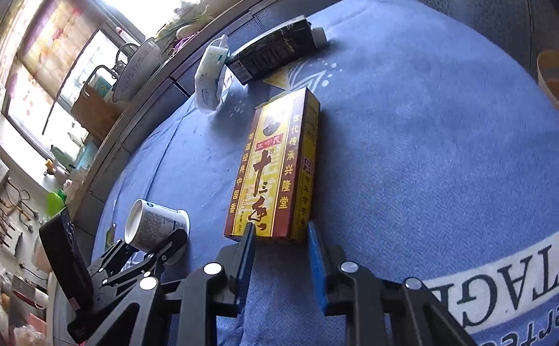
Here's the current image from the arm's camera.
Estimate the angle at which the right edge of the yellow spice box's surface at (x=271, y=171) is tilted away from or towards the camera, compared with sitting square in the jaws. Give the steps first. Normal (right, down, forward): [-0.56, -0.45, -0.69]
Line between the fingertips: [1.00, 0.00, -0.01]
Result: 34 degrees towards the camera.
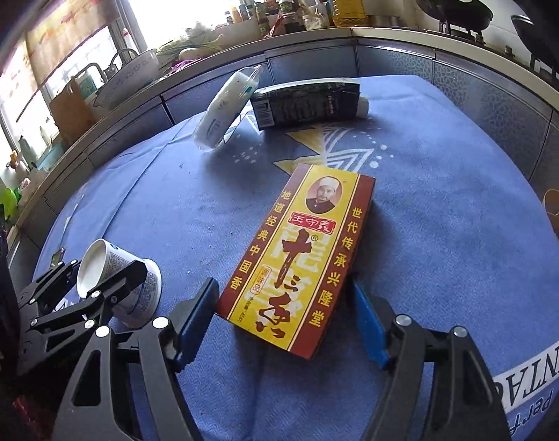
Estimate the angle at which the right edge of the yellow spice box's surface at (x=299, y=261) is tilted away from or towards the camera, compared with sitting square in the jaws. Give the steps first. Normal (right, down, forward): [-0.23, -0.54, -0.81]
Line between the fingertips: [1.00, 0.00, -0.01]
Result: 13 degrees towards the camera.
